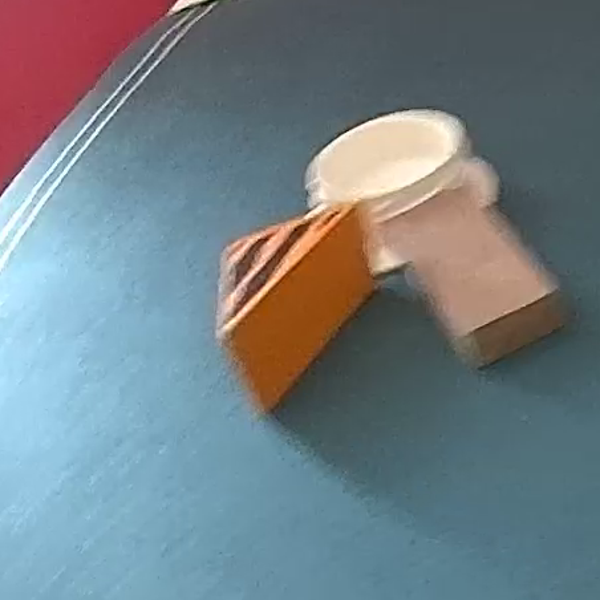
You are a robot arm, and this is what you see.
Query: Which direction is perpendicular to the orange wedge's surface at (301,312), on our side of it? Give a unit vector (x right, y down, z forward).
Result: (0.69, 0.24, -0.69)
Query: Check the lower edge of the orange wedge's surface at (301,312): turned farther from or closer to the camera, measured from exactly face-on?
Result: Farther
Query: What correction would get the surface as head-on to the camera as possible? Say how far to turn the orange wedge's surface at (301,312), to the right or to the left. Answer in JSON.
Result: {"turn": "left", "degrees": 45}
